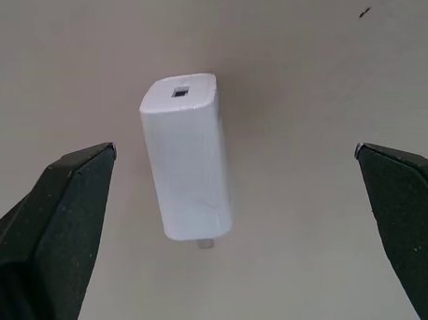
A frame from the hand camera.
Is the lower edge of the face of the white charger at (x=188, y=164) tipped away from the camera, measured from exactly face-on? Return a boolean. true
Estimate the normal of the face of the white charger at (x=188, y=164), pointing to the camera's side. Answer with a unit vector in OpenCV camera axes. [0.06, 0.43, -0.90]
